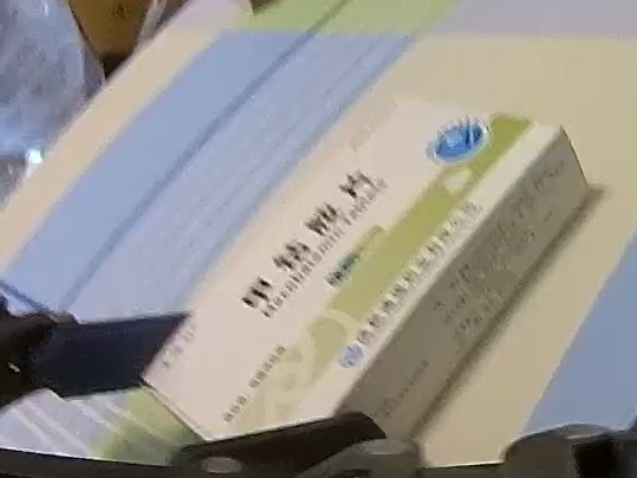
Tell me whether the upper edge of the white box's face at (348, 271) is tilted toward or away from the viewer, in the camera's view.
Away from the viewer.
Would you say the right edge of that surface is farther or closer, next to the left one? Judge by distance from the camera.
Closer.
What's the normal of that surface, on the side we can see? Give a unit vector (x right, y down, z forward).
x=-0.45, y=-0.65, z=-0.60
